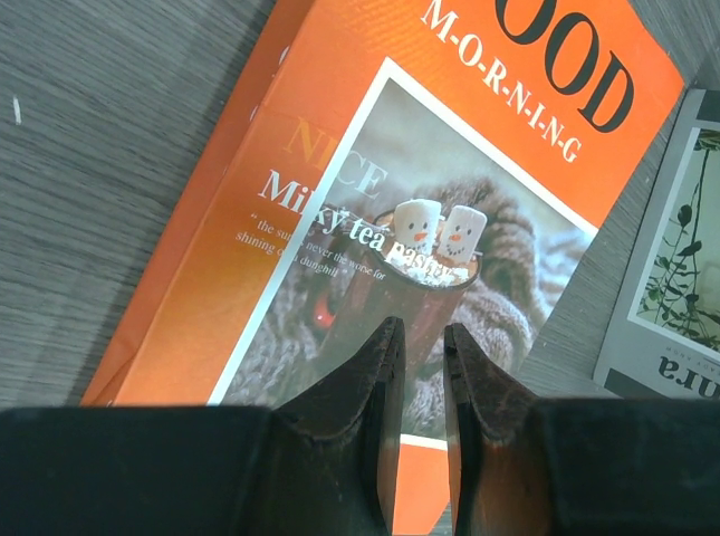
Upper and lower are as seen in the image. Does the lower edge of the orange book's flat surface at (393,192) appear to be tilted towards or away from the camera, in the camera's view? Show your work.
Normal (right, down, forward): [0.45, 0.35, -0.82]
Result: away from the camera
